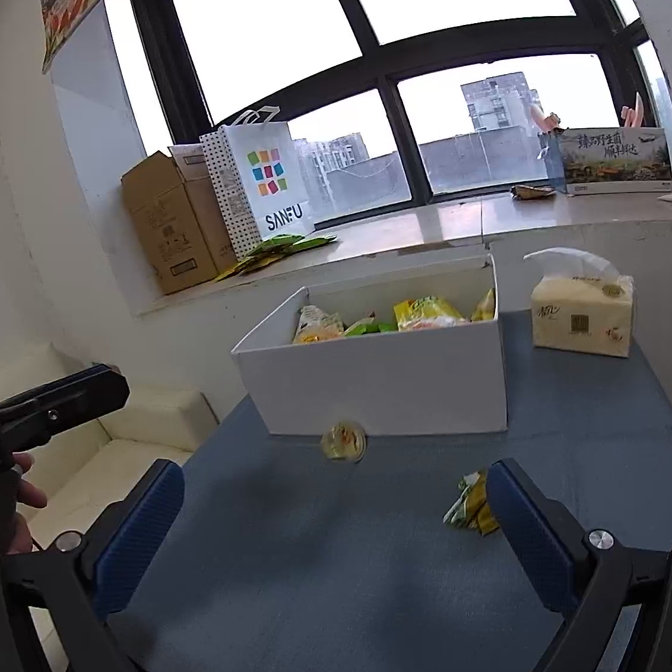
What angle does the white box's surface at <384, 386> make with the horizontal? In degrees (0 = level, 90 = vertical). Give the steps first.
Normal (right, down, forward): (-0.34, 0.47, -0.81)
Up: (-0.31, -0.87, -0.38)
Result: 90°.
